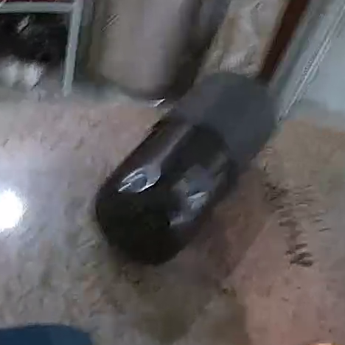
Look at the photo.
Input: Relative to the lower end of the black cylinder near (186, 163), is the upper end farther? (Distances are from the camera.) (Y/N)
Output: Y
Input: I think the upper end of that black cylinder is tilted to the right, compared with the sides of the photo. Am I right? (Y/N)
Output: Y
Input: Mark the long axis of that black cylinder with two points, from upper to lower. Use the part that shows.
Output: (257, 80) and (118, 250)
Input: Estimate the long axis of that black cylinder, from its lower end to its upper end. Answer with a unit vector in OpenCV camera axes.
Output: (0.48, -0.60, 0.64)
